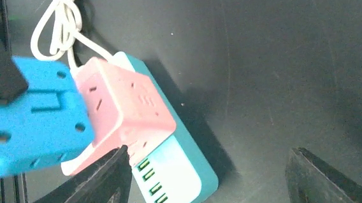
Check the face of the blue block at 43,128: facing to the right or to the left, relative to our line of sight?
right
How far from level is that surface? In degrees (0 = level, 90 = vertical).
75 degrees
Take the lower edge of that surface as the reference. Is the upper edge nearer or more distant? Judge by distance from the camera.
more distant
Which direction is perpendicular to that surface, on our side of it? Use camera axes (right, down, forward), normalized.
(0.61, -0.54, -0.58)
